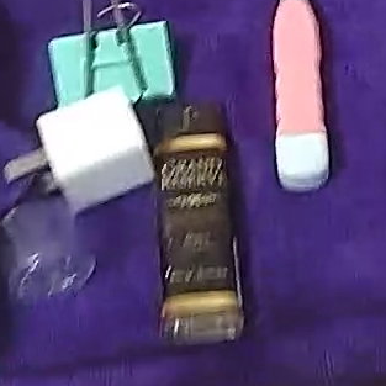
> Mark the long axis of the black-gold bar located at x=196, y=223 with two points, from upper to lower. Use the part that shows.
x=191, y=103 and x=202, y=343
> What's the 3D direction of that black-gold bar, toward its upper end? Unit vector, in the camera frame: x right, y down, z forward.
x=-0.03, y=-0.85, z=0.53
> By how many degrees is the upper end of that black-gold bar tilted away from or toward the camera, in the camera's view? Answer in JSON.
{"direction": "away", "degrees": 31}
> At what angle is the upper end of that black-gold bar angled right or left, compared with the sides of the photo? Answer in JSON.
{"direction": "left", "degrees": 3}
